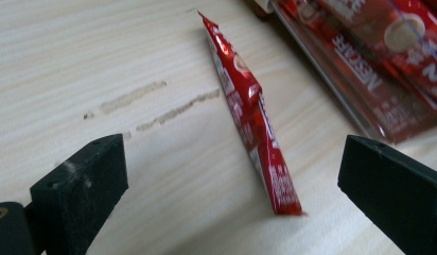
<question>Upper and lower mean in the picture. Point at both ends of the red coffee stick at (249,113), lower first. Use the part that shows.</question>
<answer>(290,217) and (207,8)</answer>
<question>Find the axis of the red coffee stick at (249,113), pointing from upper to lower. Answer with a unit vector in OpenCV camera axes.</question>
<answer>(0.29, 0.88, -0.37)</answer>
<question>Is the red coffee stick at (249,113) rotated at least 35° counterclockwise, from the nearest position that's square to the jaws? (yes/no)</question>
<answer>no</answer>
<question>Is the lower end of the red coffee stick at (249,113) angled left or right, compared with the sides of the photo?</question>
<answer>right</answer>
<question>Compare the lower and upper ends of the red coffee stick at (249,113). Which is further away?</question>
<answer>the upper end</answer>
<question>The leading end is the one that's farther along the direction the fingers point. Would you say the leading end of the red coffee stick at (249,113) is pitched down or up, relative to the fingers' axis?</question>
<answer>up</answer>
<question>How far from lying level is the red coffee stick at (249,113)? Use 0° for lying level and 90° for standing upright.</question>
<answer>0°</answer>
